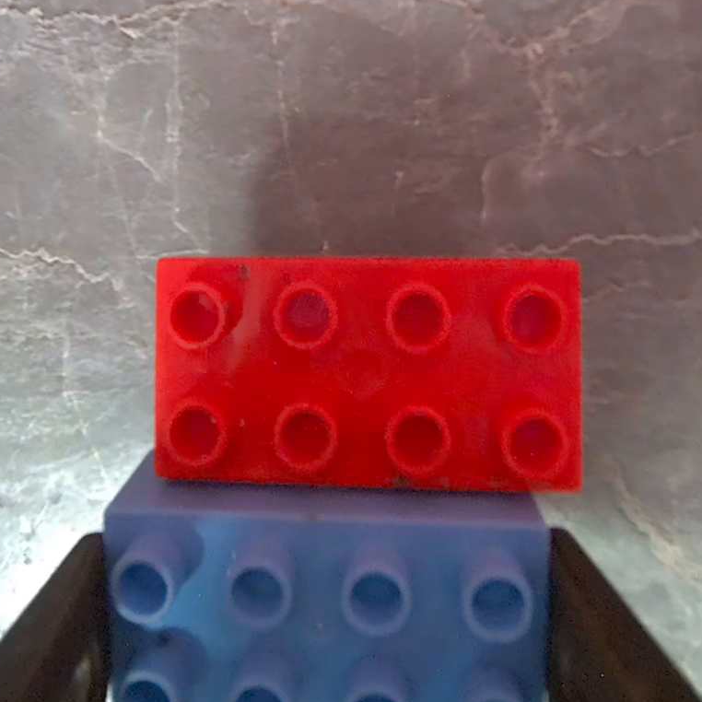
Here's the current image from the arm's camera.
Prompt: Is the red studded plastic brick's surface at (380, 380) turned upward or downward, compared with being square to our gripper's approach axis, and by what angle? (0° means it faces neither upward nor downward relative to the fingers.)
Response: up by 26°

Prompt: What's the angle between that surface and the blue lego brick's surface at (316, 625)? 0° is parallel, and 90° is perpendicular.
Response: 1°

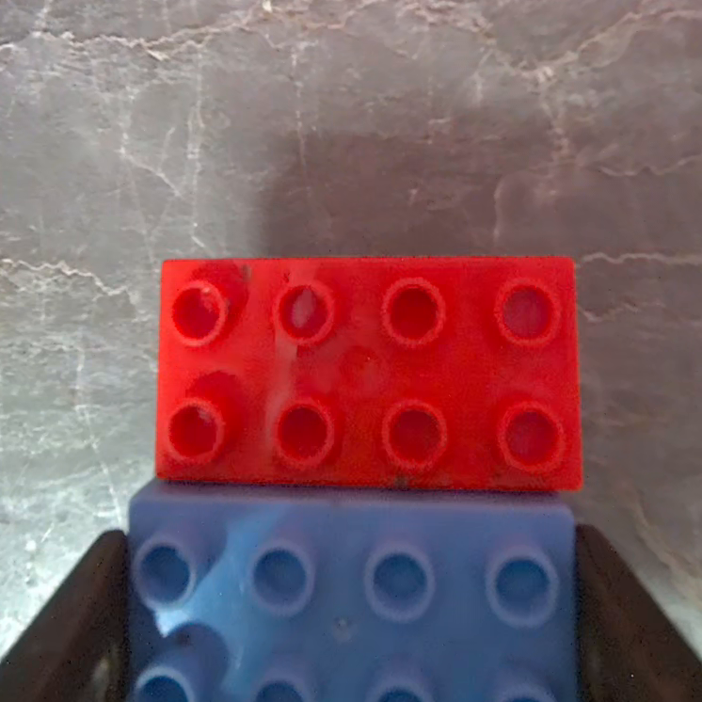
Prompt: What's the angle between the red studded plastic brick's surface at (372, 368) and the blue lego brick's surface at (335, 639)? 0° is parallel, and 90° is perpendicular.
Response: 1°

